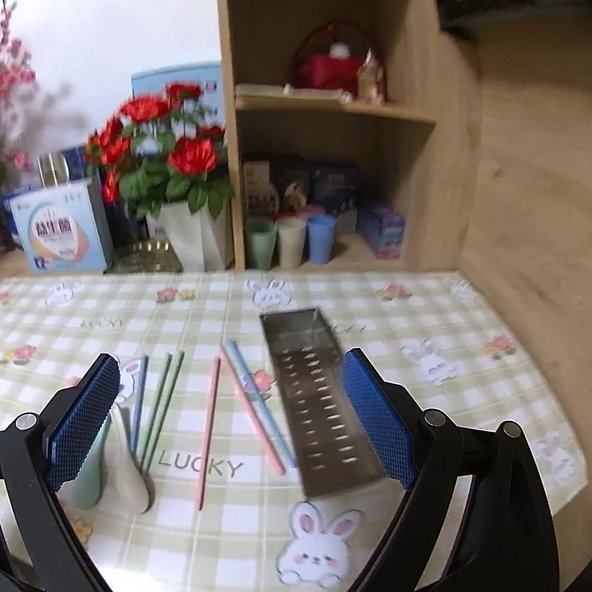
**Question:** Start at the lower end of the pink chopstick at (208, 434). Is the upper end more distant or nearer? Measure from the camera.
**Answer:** more distant

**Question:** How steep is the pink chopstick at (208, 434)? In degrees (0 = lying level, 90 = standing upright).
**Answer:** 0°

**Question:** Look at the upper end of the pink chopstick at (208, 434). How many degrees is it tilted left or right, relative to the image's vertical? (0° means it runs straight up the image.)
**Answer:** 7° right

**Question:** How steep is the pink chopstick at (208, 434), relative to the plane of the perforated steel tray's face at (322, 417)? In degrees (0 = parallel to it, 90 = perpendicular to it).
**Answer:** 0°

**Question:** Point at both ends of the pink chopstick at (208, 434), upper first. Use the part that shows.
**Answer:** (217, 357) and (198, 511)

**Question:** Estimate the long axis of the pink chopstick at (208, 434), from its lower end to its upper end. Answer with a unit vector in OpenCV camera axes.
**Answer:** x=-0.13, y=-0.55, z=0.82

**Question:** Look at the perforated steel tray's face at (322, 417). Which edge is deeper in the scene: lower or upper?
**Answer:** the upper edge

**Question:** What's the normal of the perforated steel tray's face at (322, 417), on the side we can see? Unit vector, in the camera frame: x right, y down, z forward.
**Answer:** x=0.05, y=-0.83, z=-0.55

